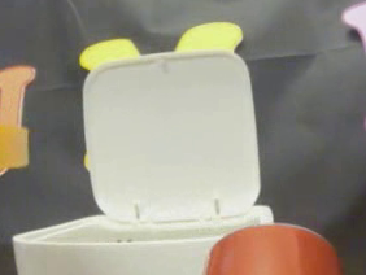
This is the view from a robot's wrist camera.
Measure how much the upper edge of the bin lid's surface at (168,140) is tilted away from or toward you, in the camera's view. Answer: 0°.
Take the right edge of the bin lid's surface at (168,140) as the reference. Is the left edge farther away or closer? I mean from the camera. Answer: Farther away.
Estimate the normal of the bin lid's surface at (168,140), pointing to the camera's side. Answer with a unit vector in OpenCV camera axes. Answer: (-0.18, 0.00, -0.98)
